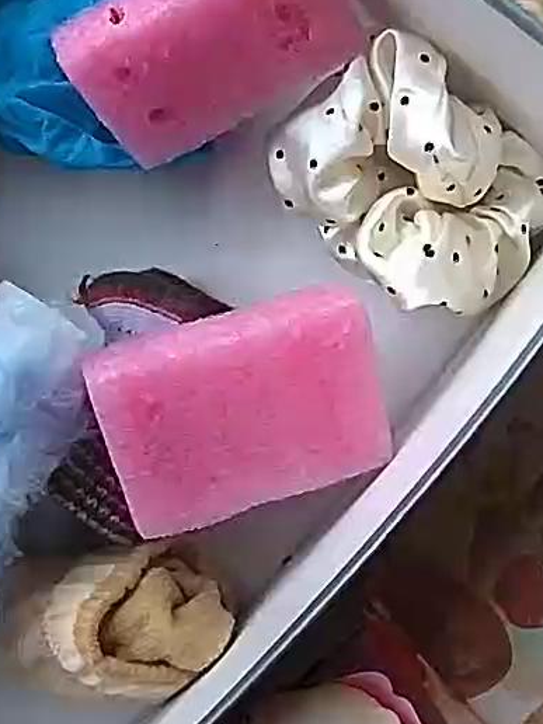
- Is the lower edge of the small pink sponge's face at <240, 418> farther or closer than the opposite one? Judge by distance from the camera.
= farther
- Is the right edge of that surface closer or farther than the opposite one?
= farther
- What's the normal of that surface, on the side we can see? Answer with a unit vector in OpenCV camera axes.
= x=0.22, y=0.29, z=-0.93
